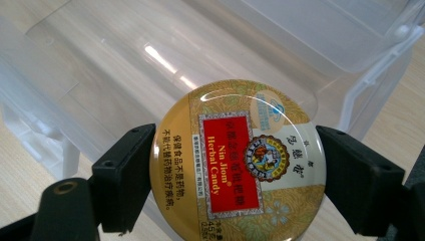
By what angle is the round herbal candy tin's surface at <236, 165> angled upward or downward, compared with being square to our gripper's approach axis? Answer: Upward by 29 degrees.
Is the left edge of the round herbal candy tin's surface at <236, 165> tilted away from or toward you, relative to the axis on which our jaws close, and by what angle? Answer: 0 degrees.
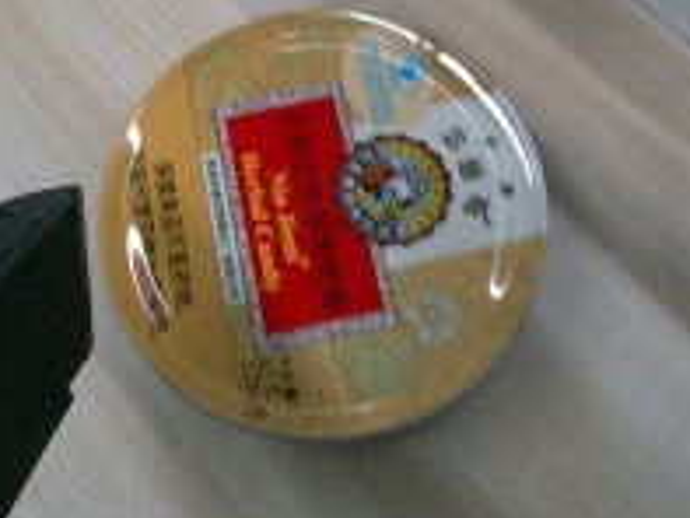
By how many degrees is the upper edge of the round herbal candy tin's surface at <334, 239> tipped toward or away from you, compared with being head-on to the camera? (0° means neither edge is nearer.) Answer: Away from me by 14 degrees.
